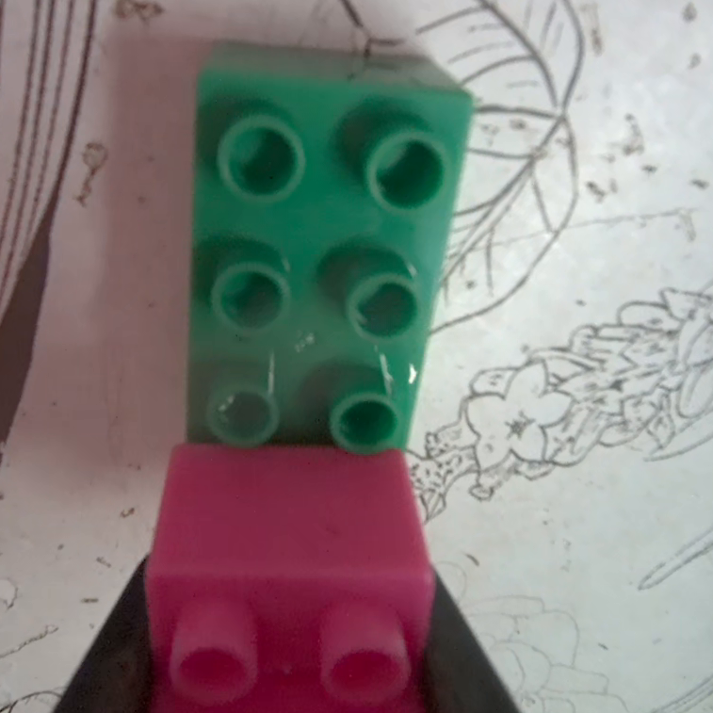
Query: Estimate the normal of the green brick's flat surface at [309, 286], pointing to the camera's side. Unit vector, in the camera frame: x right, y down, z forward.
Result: x=0.09, y=0.51, z=-0.85
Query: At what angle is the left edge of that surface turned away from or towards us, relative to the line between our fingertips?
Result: 0 degrees
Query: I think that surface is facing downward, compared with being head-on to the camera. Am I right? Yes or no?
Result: yes
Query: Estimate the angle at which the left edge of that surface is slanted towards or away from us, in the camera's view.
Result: towards us by 2 degrees
